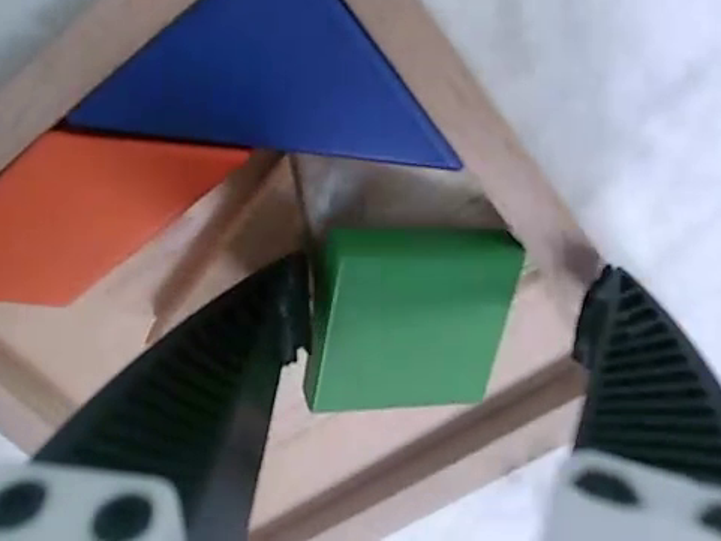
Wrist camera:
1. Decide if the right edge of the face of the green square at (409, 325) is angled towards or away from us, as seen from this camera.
Away
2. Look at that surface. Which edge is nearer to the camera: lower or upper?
Upper
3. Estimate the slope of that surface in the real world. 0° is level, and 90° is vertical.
9°
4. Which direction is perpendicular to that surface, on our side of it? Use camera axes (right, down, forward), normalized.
(0.17, 0.48, -0.86)
